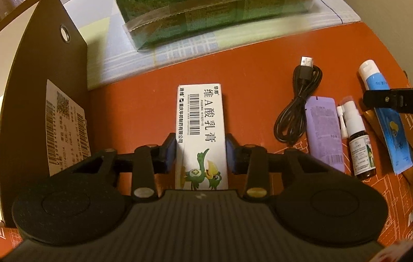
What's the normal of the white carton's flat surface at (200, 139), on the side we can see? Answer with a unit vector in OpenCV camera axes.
(-0.02, -0.34, -0.94)

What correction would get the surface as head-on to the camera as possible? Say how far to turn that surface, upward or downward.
turn it 18 deg down

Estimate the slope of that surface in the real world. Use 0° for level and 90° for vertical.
4 deg

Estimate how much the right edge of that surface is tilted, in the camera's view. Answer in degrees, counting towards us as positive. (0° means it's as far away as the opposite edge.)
3

